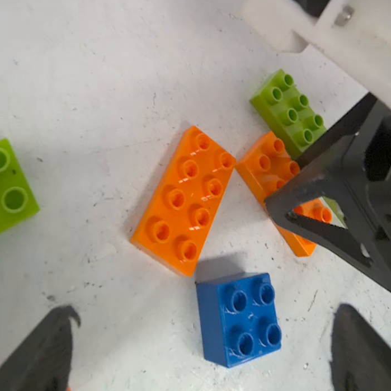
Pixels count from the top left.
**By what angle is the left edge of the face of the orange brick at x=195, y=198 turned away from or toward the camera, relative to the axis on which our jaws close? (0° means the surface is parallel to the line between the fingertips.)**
Toward the camera by 30 degrees.

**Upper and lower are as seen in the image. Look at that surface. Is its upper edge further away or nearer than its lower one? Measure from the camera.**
Further away.

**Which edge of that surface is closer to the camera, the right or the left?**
The left edge.

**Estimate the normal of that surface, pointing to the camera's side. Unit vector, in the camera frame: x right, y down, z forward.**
(0.53, -0.12, -0.84)

